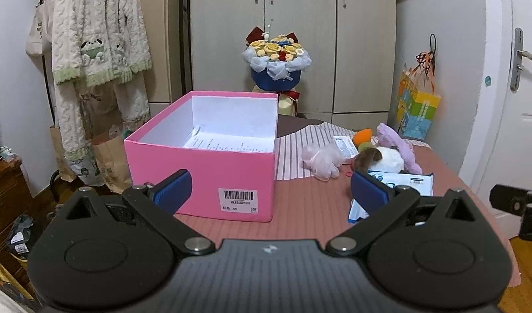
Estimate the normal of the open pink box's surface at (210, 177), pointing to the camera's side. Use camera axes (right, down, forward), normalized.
(-0.06, 0.48, -0.88)
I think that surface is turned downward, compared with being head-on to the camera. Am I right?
yes
